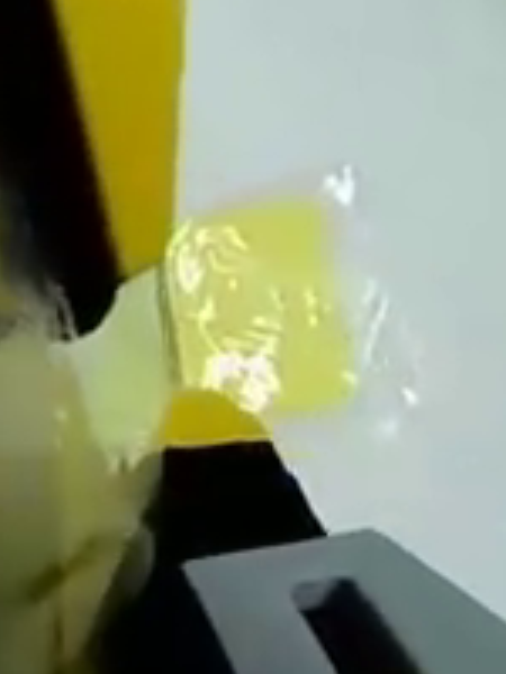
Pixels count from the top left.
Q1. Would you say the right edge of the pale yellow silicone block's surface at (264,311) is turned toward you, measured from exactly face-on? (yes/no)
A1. no

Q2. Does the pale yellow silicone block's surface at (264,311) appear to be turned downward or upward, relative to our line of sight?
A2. up

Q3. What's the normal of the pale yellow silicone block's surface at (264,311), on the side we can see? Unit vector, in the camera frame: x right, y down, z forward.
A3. (0.28, -0.28, -0.92)

